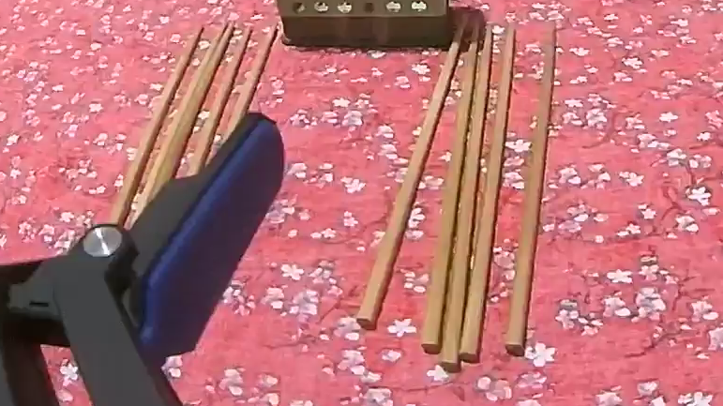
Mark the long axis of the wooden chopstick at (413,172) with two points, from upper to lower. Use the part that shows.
(466,16) and (364,327)
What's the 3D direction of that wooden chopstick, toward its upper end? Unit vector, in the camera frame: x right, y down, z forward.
x=0.30, y=-0.73, z=0.61
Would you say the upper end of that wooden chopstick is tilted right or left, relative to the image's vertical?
right
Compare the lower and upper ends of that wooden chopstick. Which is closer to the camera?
the lower end
